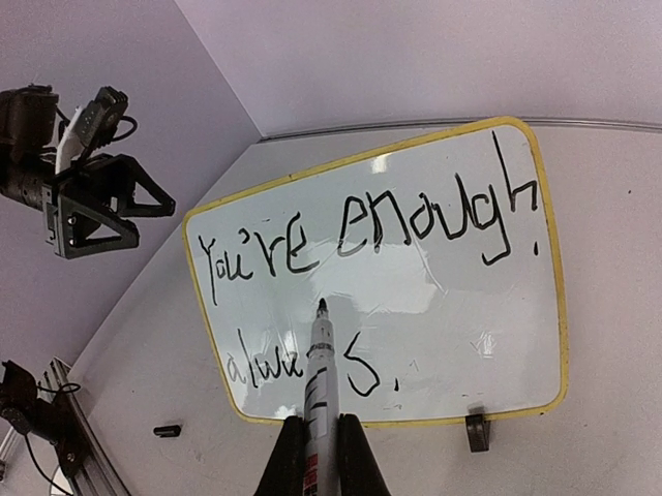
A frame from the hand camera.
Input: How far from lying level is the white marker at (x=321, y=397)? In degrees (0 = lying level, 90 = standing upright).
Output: 16°
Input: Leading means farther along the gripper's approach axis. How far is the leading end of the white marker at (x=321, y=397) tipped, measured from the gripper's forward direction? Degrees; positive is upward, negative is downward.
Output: 0
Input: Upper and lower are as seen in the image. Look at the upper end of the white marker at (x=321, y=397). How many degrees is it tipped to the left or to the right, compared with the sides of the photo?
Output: 1° to the right
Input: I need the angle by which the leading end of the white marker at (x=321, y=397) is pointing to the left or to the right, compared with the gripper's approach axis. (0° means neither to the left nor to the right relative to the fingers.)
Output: 1° to the right
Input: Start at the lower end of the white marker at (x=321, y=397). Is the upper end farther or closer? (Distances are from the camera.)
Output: farther
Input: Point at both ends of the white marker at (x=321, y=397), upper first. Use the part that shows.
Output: (x=323, y=299) and (x=319, y=495)
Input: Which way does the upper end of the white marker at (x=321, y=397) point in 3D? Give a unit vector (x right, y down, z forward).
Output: x=-0.01, y=-0.45, z=0.89
